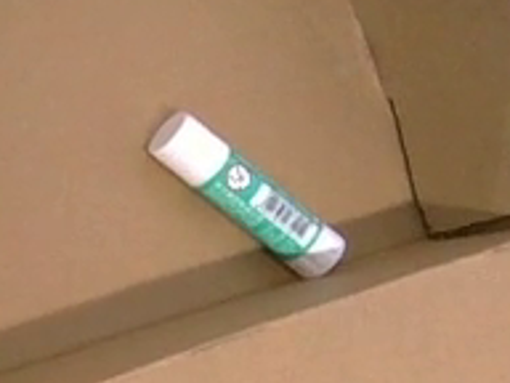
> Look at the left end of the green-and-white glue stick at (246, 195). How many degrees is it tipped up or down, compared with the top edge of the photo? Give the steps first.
Ends: left (162, 126); right (334, 266)
Result: 39° up
